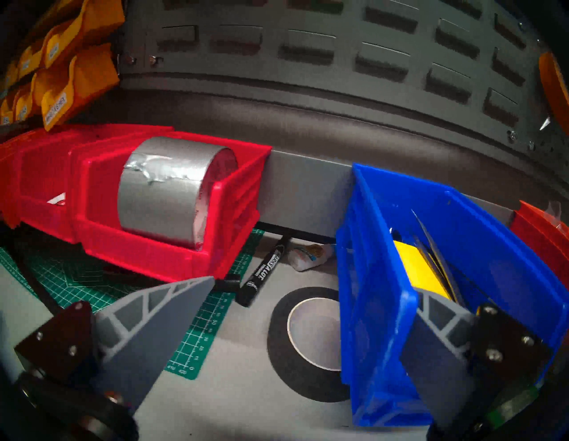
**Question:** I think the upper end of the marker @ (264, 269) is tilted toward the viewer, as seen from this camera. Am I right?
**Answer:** Nope

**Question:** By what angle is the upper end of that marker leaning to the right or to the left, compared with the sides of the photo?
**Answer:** To the right by 35°

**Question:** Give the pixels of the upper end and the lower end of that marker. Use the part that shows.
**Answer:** (288, 236) and (239, 304)

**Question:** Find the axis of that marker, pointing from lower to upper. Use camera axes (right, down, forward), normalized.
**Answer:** (0.32, -0.37, 0.87)

